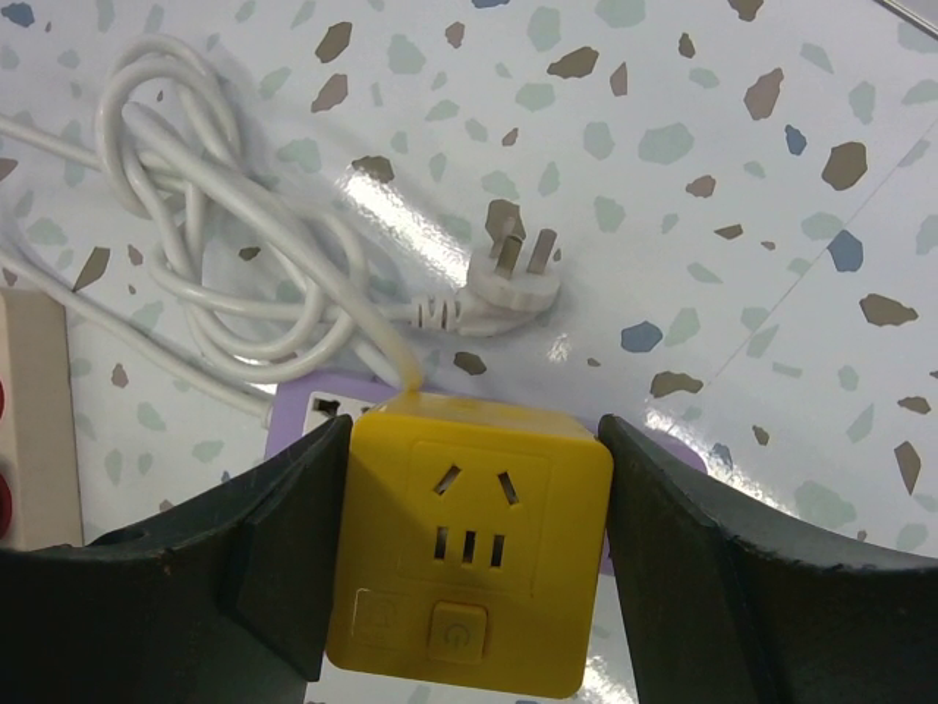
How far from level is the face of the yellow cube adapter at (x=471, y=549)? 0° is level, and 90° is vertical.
9 deg.
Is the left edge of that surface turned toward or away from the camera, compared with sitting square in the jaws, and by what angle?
Away by 1 deg.
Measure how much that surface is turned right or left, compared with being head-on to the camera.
Left by 2 deg.
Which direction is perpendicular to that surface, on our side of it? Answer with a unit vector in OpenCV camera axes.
(-0.04, -0.02, -1.00)
